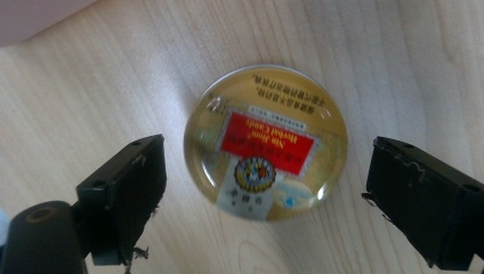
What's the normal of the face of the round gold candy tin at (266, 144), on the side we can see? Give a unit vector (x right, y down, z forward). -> x=-0.04, y=0.24, z=-0.97
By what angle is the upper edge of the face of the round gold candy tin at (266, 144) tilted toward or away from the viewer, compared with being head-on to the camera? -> Toward by 15°.
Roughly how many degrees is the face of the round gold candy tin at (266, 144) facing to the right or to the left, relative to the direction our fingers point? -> Left by 3°.
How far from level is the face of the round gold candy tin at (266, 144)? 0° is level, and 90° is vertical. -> 5°.
